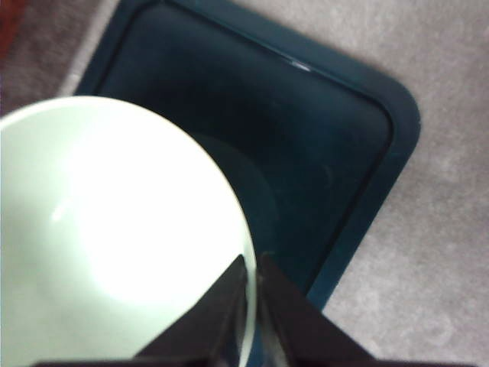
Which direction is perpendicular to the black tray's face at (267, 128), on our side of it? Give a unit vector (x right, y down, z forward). [-0.15, 0.01, -0.99]
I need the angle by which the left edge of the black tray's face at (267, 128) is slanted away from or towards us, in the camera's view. 5° away from us
